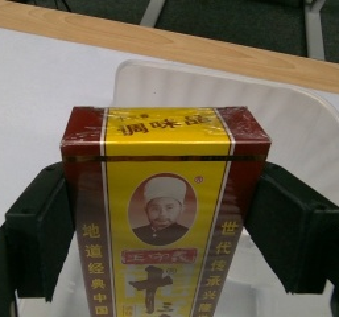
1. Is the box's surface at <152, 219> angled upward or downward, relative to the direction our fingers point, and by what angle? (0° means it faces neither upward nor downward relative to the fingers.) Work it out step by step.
Normal (right, down, forward): (0.11, 0.48, -0.87)
Fingers: (-0.12, -0.31, 0.94)
Result: 11° down
